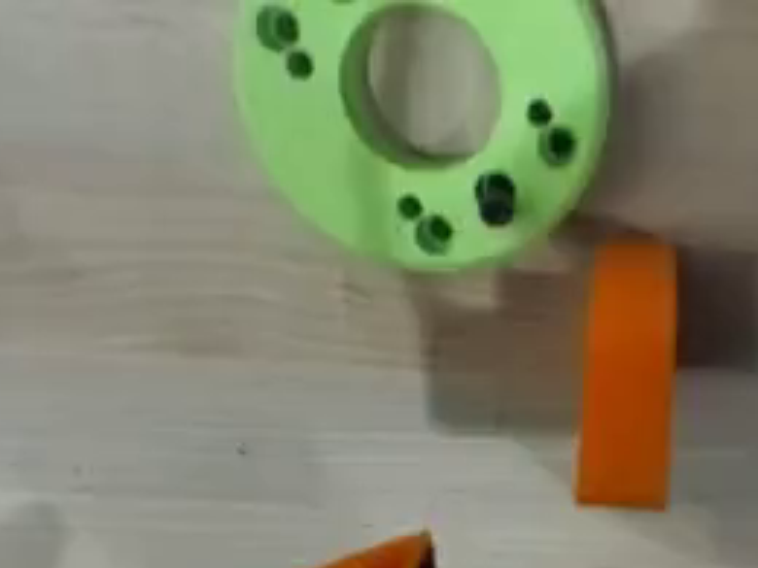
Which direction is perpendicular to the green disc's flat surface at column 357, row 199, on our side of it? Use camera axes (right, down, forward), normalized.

x=-0.23, y=0.24, z=-0.94

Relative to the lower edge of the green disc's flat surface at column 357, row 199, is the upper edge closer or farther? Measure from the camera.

Closer

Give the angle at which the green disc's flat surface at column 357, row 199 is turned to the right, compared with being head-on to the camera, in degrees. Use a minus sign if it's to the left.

-15

